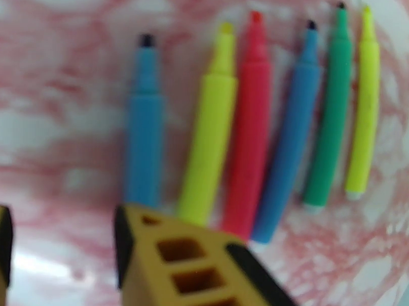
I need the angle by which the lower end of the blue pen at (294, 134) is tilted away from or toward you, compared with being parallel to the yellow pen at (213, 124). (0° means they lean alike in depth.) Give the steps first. Ends: lower (257, 241); upper (311, 21)
Axis, upper to lower (right, down, forward): (-0.27, 0.96, 0.03)
Other ends: lower (189, 223); upper (227, 22)
Other axis, upper to lower: (-0.19, 0.98, 0.06)
Result: Toward by 3 deg
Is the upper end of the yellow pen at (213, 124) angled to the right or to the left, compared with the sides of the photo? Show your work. Ends: upper (227, 22); lower (189, 223)
Result: Right
